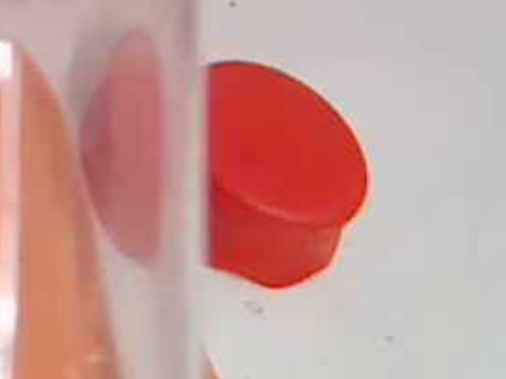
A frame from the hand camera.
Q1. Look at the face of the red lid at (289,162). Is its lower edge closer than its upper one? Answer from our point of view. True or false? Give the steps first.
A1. Normal (right, down, forward): x=0.48, y=-0.55, z=-0.69
Result: true

